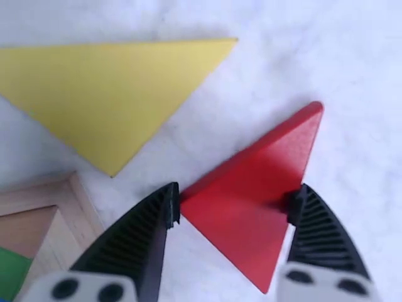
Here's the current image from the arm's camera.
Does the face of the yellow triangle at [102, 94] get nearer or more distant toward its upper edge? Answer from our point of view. nearer
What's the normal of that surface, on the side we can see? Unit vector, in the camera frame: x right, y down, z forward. x=-0.04, y=0.40, z=-0.92
